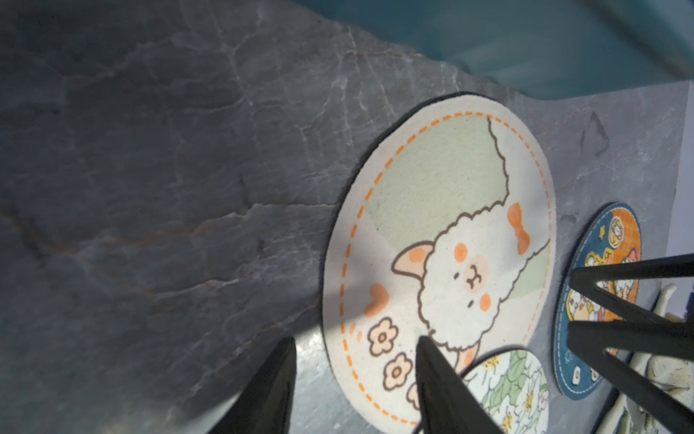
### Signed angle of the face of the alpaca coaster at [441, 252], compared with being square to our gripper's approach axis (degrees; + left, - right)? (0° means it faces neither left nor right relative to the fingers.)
-27

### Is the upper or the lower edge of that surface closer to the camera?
the upper edge

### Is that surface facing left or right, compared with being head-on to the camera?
right

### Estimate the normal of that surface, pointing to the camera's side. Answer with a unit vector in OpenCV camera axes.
[0.43, 0.14, -0.89]

